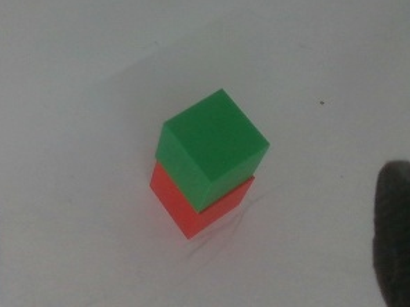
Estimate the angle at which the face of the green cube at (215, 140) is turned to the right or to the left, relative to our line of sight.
right by 10°
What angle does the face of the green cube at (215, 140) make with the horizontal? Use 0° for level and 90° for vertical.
8°
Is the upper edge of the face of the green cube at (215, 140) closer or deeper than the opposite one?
deeper
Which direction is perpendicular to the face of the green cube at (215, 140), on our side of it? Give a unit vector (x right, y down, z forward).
[0.15, -0.38, -0.91]
